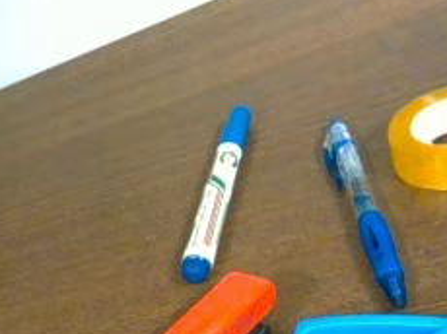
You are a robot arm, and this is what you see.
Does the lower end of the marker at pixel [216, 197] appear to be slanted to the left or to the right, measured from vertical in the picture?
Left.
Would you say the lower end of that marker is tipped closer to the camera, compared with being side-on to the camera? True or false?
True.
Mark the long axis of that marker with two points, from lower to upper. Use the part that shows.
[190, 282] and [244, 106]
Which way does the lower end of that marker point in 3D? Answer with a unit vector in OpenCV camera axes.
[-0.17, 0.60, -0.78]
